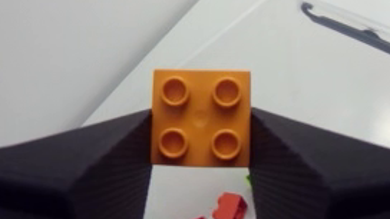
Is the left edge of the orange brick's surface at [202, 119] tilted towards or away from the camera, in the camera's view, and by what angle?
away by 1°
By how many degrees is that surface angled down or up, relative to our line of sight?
up by 3°
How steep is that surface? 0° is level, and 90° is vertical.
37°
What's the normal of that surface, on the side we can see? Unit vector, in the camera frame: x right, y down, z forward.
(-0.04, -0.09, -1.00)
